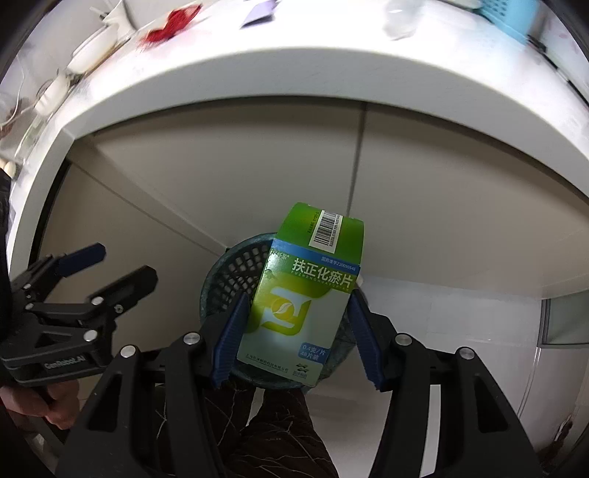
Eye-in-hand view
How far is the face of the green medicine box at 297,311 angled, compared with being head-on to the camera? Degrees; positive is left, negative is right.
4
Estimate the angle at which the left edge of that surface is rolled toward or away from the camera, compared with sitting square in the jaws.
3 degrees away
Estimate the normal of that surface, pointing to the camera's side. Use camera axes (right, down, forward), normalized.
x=-0.08, y=-0.12, z=-0.99
